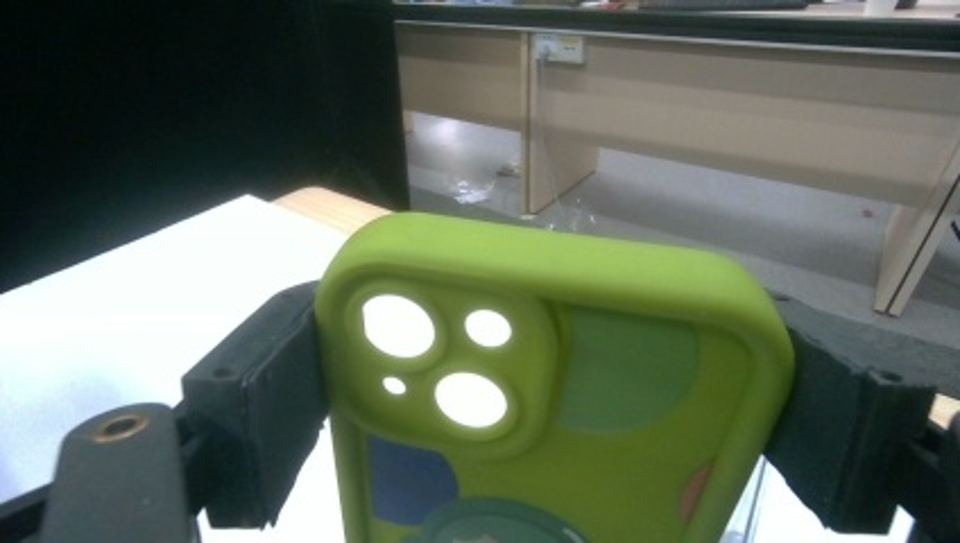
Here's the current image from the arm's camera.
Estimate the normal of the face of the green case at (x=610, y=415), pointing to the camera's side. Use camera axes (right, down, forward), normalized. (-0.14, 0.38, -0.92)
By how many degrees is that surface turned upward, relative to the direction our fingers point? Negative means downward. -5
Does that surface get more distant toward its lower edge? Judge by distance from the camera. yes
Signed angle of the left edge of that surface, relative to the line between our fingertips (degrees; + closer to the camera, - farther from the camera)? -8
